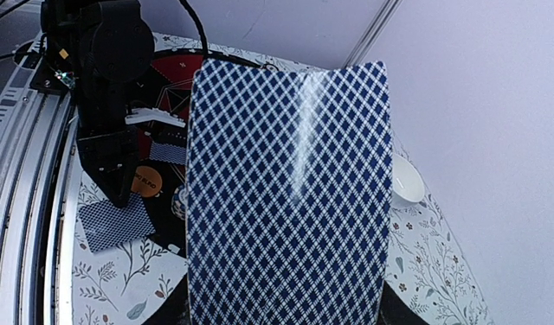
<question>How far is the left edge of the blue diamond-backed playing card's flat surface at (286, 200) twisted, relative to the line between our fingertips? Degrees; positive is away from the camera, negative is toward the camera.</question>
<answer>-1</answer>
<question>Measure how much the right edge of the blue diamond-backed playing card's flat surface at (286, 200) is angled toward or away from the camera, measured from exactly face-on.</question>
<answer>Away by 2°</answer>
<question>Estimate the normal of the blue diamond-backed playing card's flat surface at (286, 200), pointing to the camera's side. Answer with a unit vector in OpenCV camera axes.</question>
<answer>[0.00, -0.24, -0.97]</answer>
